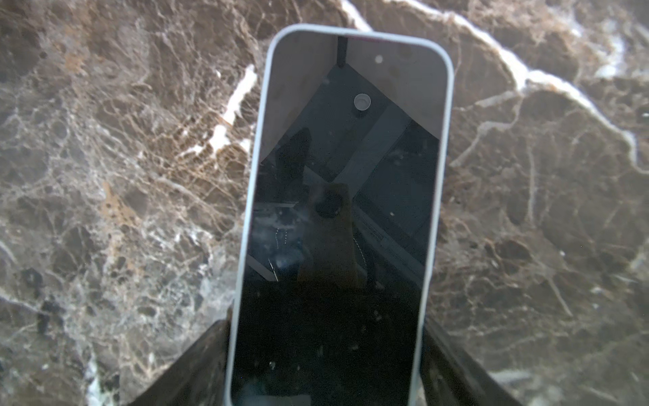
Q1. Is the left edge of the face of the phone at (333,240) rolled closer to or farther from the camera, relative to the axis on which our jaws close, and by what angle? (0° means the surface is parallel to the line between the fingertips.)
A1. 0 degrees.

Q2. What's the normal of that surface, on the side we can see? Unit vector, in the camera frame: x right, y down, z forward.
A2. [0.01, -0.05, -1.00]

